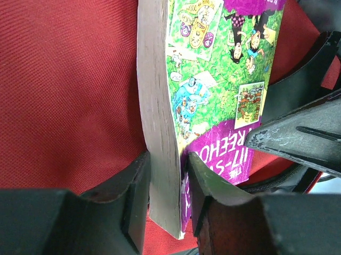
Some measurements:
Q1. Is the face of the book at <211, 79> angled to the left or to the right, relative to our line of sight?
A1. Right

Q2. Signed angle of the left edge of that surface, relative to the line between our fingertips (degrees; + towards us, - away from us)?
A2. 39

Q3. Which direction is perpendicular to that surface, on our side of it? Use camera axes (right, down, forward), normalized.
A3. x=0.62, y=0.24, z=-0.75

